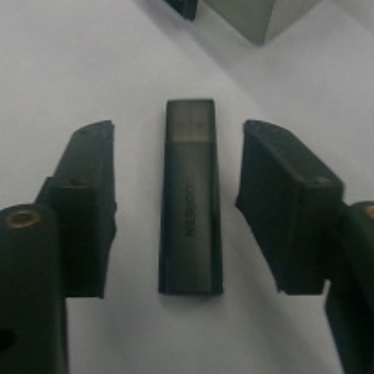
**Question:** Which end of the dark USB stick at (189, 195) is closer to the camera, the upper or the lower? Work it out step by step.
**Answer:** Ends: upper (188, 100); lower (189, 294)
Axis, lower to upper (right, down, forward): x=0.00, y=-0.96, z=0.26
Result: the lower end

